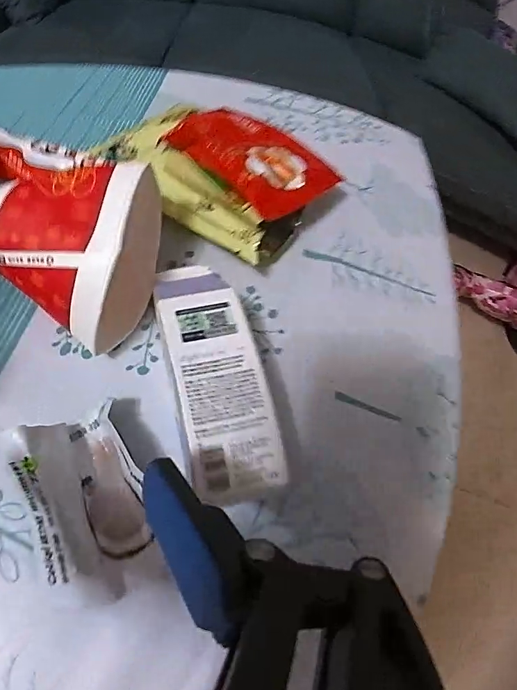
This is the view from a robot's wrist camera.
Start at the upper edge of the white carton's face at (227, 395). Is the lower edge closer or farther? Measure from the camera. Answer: closer
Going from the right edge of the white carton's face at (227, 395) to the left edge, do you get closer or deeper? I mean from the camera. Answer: closer
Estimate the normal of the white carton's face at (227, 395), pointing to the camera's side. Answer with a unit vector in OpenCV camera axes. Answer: x=0.23, y=-0.47, z=-0.85
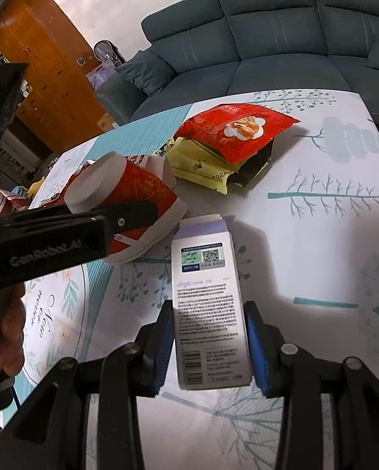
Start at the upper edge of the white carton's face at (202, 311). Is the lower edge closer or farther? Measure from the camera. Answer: closer
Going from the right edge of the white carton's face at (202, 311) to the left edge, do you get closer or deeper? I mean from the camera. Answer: deeper
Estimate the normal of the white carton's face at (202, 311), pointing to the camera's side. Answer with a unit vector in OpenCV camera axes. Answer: x=-0.22, y=-0.50, z=-0.84
